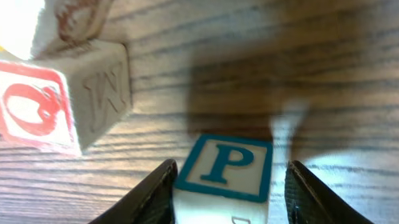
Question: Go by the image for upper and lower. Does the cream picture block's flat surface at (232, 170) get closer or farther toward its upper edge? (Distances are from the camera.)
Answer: Farther

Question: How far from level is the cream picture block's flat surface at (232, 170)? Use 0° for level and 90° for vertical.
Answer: 89 degrees

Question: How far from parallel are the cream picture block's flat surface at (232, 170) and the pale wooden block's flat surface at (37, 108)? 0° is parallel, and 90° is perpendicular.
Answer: 89 degrees

